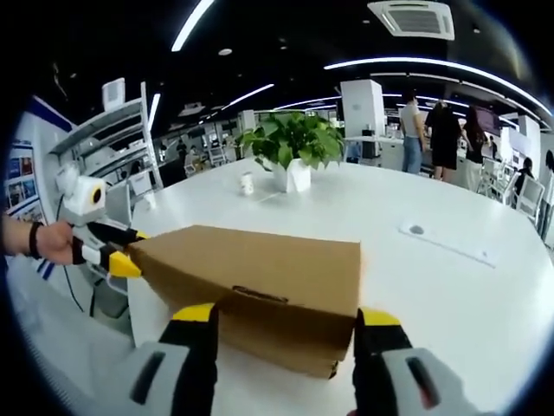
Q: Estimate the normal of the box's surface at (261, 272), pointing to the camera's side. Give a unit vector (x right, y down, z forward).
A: [-0.04, -0.98, -0.19]
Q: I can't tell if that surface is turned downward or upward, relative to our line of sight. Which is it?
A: upward
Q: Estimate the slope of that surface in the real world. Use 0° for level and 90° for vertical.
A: 14 degrees
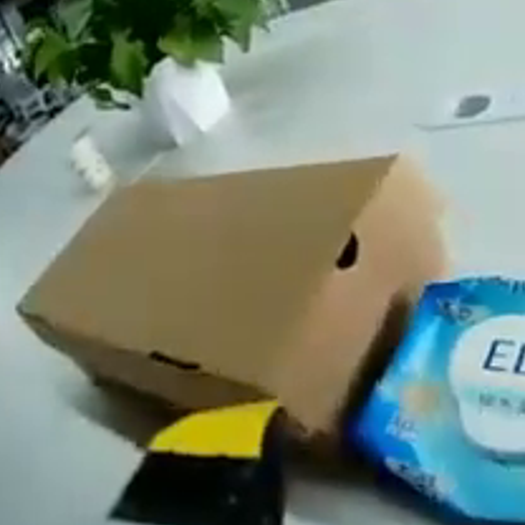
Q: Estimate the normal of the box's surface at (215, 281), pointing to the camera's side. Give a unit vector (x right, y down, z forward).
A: [-0.50, -0.61, -0.61]
